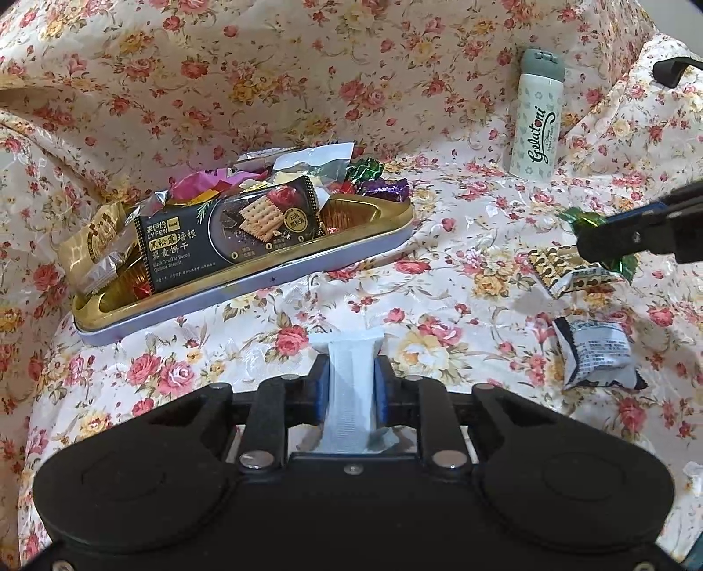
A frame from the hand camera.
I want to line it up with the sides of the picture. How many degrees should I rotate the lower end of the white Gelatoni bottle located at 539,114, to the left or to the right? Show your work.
Ends: lower 531,180; upper 543,49
Result: turn it 5° to the right
